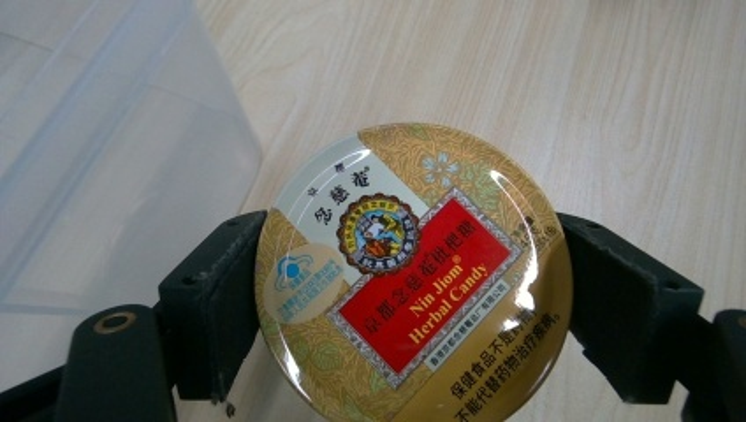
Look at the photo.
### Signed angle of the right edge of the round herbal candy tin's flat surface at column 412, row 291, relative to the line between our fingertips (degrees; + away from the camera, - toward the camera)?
0

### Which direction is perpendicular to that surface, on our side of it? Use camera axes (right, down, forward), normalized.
[0.00, -0.17, -0.99]

